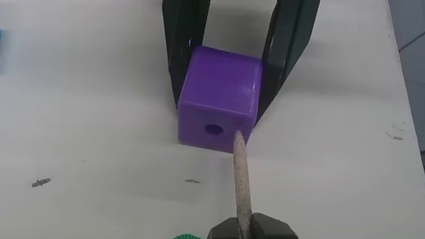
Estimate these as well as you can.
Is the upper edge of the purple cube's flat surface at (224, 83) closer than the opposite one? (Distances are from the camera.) no
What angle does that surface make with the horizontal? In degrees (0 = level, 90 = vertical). 2 degrees
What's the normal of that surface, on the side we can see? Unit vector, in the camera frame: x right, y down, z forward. (0.05, -0.56, -0.83)
